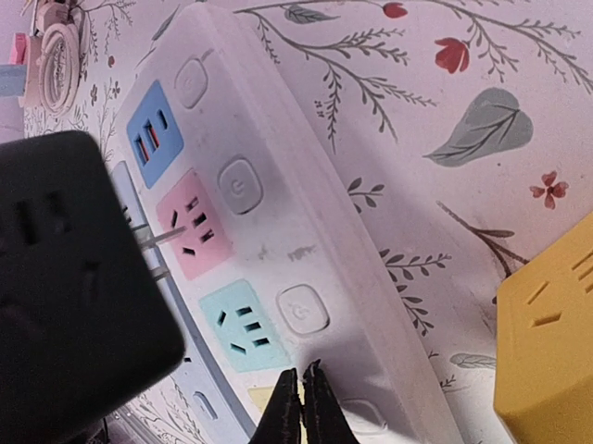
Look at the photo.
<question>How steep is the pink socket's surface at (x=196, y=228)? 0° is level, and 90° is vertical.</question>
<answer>1°</answer>
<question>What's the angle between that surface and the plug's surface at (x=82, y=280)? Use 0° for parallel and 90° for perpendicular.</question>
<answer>88°</answer>
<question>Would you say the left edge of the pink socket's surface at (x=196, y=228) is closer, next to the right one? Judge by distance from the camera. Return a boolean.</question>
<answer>false</answer>
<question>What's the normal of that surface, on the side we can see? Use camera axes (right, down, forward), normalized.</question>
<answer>[-0.55, 0.22, -0.81]</answer>
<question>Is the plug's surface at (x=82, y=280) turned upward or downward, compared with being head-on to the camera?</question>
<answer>up</answer>
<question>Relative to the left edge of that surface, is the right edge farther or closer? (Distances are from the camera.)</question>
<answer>farther</answer>
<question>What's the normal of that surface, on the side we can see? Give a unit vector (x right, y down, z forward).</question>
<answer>[0.70, -0.37, -0.62]</answer>
